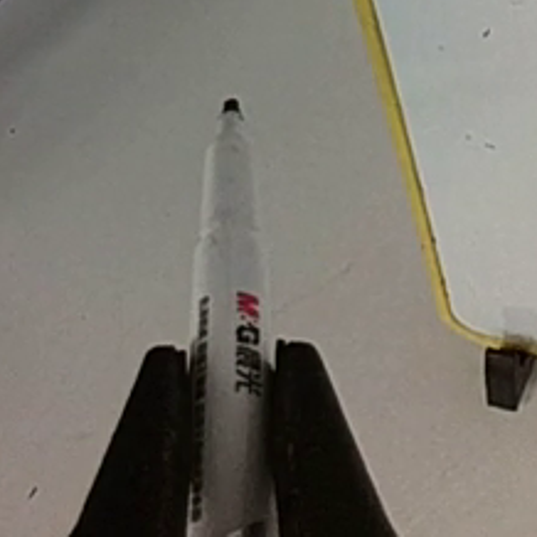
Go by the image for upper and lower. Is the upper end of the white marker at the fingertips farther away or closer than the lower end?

Farther away

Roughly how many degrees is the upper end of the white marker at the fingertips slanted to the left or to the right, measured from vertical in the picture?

0 degrees

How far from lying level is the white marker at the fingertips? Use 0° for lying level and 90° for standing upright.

20 degrees

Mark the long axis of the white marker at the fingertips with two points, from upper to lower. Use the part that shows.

x=231, y=102 and x=229, y=536

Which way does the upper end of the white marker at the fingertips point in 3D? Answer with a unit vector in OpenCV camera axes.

[-0.03, -0.71, 0.70]

